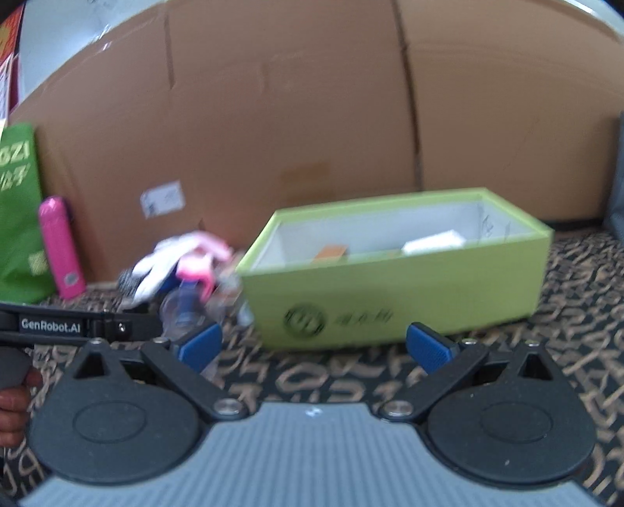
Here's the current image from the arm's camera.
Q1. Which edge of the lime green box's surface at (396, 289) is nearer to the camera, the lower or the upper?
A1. The upper edge

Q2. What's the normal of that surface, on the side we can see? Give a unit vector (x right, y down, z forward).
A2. [-0.09, 0.42, -0.90]

